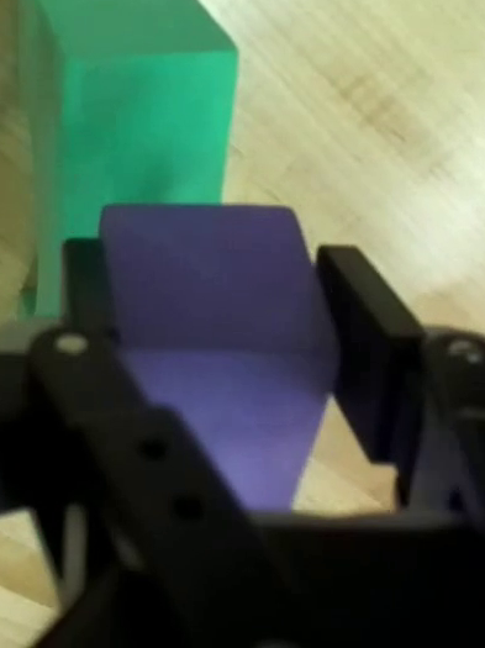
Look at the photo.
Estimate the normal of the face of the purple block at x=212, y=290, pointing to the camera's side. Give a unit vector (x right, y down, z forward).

[0.17, -0.68, -0.71]

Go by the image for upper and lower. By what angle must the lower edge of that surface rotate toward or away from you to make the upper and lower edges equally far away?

Turn it away from me by 46 degrees

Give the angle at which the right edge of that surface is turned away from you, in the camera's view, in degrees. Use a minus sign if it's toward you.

12

